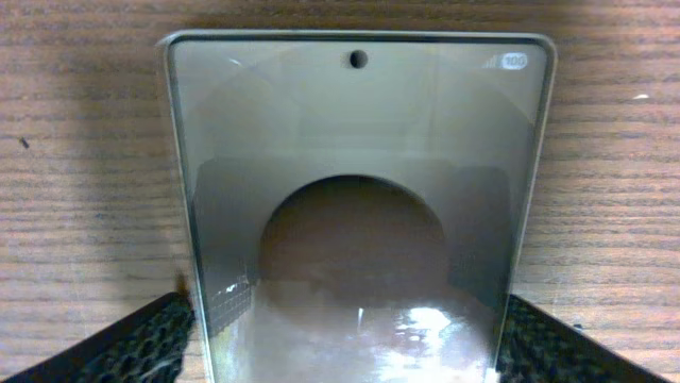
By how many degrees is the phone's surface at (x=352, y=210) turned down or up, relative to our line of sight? Down by 21 degrees.
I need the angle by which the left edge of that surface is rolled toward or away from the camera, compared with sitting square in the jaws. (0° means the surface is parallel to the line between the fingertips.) Toward by 1 degree.
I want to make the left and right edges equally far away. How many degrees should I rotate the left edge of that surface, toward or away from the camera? Turn it away from the camera by 3 degrees.
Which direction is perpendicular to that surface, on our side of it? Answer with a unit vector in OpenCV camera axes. [0.01, 0.31, -0.95]
